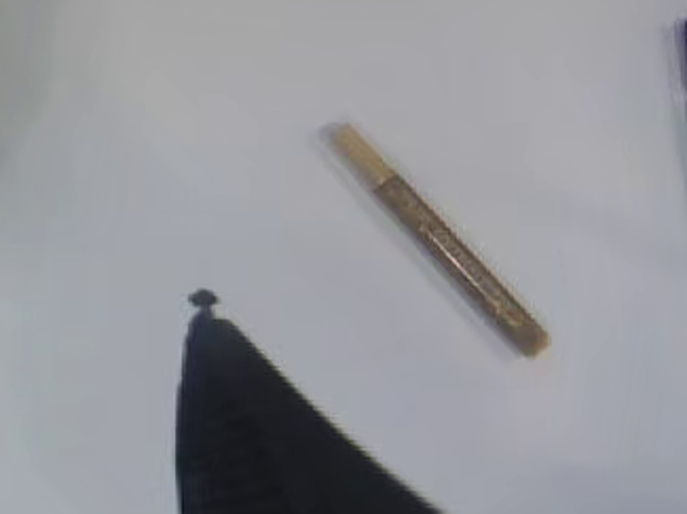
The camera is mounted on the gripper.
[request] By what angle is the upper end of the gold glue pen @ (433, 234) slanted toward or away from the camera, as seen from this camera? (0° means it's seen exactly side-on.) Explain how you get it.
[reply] Ends: upper (335, 128); lower (540, 352)
Axis, lower to upper (right, down, forward): x=-0.64, y=-0.77, z=-0.06
Result: 5° toward the camera
